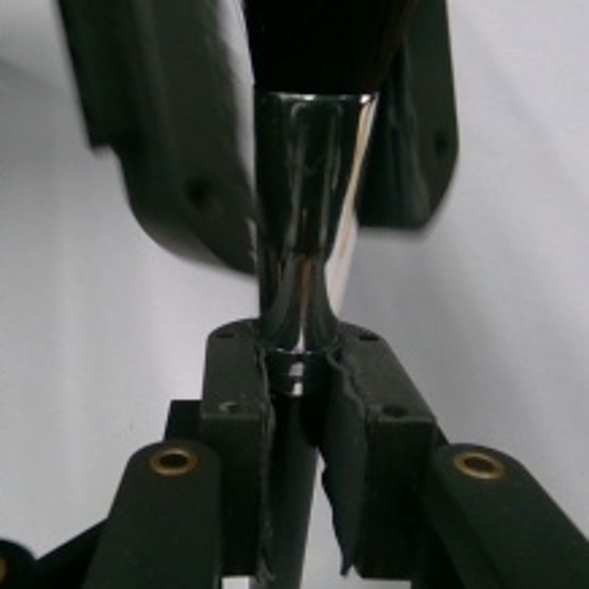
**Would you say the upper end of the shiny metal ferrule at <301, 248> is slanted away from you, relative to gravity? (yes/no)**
Yes.

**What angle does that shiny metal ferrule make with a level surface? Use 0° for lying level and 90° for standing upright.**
70 degrees.

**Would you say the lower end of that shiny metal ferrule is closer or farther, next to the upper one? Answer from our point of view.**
Farther.

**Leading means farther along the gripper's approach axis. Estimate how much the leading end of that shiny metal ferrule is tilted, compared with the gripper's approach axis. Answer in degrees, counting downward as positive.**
70

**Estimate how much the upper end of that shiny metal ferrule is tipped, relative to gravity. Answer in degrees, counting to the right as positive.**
-1

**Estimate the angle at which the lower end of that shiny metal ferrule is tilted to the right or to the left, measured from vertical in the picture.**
Left by 4 degrees.

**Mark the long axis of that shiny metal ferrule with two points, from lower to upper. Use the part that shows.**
<290, 393> and <313, 93>

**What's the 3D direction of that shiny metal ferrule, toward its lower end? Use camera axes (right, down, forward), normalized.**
x=-0.06, y=0.82, z=0.57

